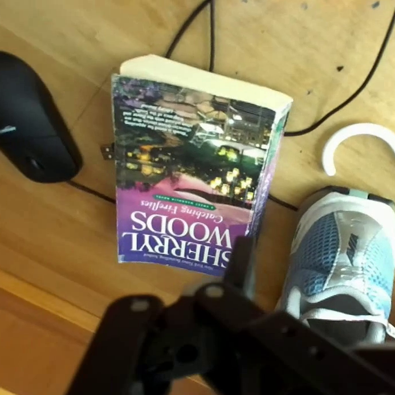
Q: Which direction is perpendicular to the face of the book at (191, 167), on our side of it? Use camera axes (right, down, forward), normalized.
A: (-0.31, 0.52, -0.79)
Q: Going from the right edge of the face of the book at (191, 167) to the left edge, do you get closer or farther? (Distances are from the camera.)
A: farther
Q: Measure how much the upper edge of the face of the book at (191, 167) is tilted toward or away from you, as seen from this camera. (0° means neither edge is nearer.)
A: 29 deg toward me
